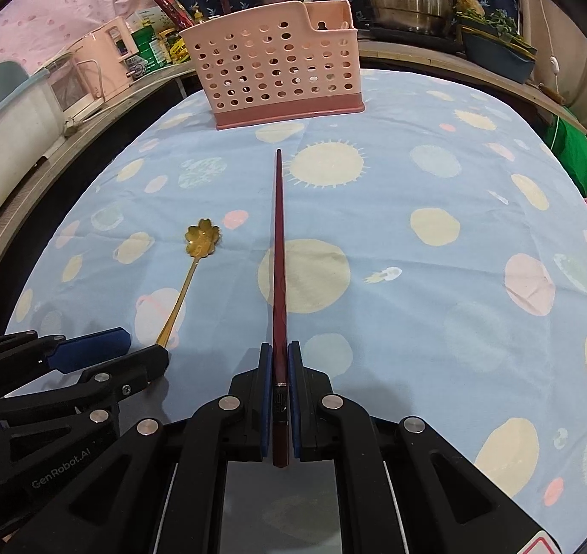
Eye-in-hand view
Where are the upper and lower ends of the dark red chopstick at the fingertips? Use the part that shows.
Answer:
column 278, row 149 and column 281, row 467
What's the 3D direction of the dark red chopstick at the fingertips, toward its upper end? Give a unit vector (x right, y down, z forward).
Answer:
x=-0.04, y=-0.79, z=0.61
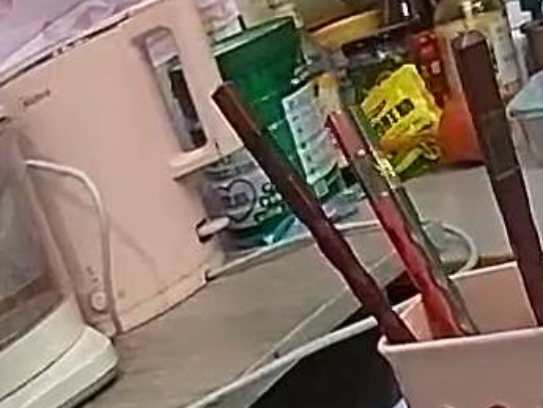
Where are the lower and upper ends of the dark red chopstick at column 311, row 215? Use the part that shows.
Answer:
column 407, row 345 and column 218, row 86
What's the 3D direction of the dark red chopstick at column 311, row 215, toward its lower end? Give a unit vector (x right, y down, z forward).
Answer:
x=0.61, y=0.79, z=-0.05
